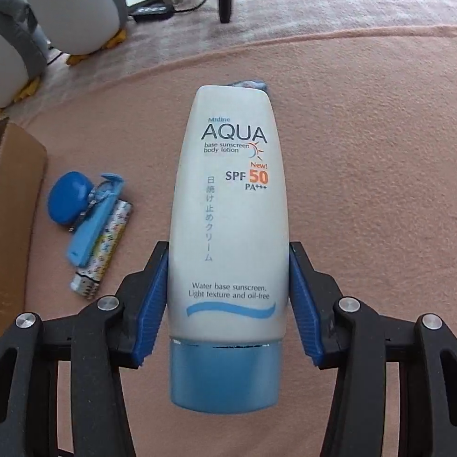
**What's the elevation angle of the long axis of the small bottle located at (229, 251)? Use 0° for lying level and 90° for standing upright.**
3°

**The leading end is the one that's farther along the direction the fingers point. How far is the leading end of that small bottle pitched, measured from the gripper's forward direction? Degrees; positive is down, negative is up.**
-51

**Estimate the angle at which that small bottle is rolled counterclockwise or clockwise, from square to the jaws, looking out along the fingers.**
3° clockwise

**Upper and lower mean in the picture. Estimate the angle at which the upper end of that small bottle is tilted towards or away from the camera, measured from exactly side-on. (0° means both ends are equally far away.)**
13° away from the camera

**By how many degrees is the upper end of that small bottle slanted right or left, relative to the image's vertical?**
3° right

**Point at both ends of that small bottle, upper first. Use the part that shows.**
(236, 86) and (221, 413)

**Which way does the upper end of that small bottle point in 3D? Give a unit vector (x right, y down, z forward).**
x=0.04, y=-0.97, z=0.24

